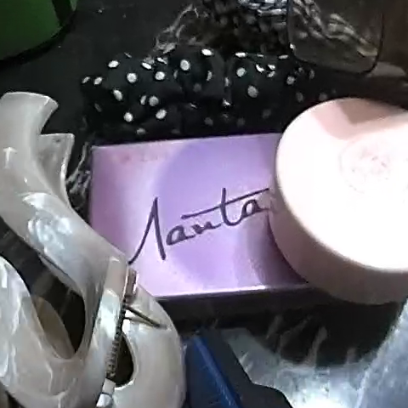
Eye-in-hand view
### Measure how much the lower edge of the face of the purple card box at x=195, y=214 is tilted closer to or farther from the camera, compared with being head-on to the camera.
33° closer.

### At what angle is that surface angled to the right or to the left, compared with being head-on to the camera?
1° left.

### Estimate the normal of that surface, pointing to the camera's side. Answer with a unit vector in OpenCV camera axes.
x=0.00, y=-0.56, z=-0.83

